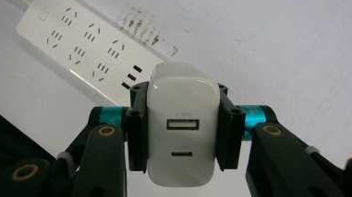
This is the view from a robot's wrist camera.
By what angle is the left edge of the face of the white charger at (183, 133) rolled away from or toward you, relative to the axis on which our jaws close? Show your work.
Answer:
Normal (right, down, forward): x=0.10, y=0.30, z=-0.95
Line between the fingertips: x=0.99, y=0.00, z=0.11
Result: 0°
